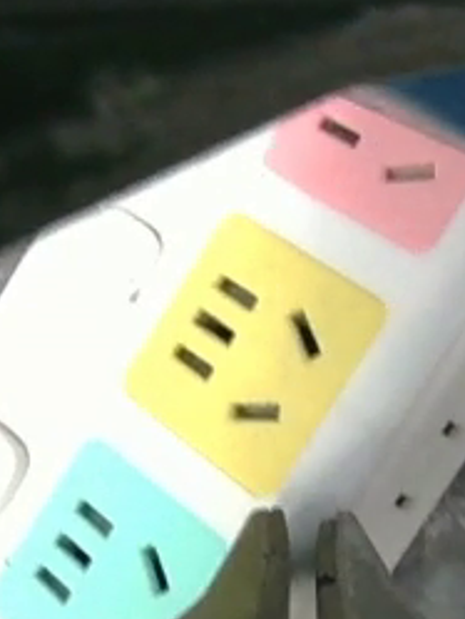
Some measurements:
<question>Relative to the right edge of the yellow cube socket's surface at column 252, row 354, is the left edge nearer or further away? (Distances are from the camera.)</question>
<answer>further away</answer>
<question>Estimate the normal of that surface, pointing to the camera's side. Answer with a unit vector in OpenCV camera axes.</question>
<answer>(-0.47, -0.23, -0.85)</answer>
